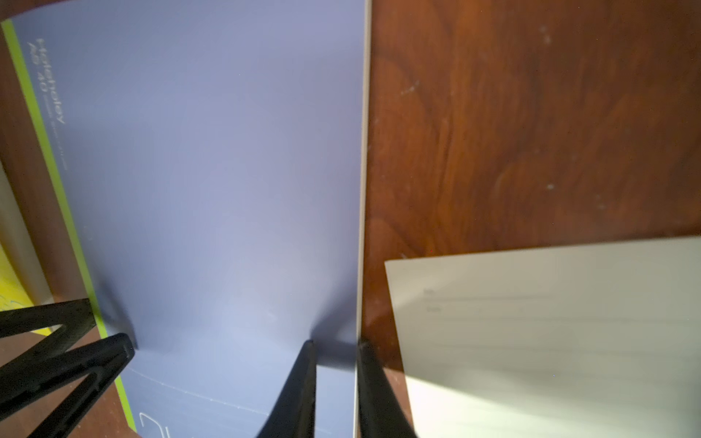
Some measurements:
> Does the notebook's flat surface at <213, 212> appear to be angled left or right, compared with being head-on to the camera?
Left.
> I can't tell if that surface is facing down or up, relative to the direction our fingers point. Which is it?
Up.
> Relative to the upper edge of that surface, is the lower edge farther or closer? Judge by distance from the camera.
Farther.
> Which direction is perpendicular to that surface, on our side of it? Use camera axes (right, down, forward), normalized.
x=-0.25, y=0.28, z=-0.93
